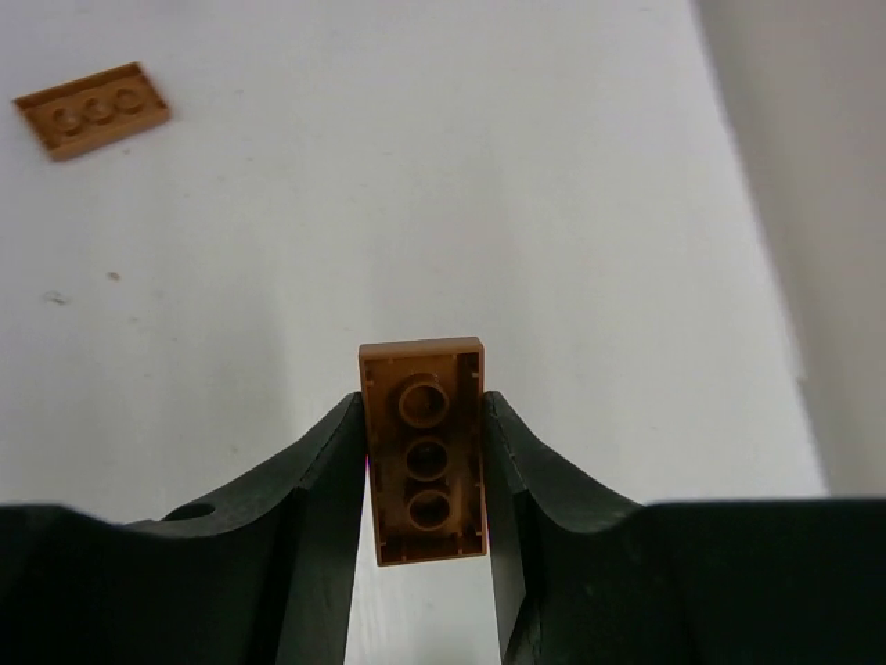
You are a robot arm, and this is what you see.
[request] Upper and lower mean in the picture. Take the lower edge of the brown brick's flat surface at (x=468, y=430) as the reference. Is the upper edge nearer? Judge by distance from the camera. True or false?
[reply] true
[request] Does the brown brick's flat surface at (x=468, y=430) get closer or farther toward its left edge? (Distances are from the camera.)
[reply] closer
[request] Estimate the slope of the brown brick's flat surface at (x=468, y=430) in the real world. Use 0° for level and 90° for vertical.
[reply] 26°
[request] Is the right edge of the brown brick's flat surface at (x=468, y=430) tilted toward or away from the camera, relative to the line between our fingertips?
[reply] away from the camera
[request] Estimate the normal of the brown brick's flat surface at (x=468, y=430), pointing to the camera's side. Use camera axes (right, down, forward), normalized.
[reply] x=0.17, y=0.19, z=-0.97
